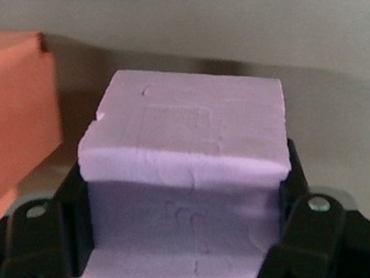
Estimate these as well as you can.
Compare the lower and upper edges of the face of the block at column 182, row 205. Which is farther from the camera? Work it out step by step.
Normal (right, down, forward): (-0.10, 0.46, -0.88)
Result: Lower.
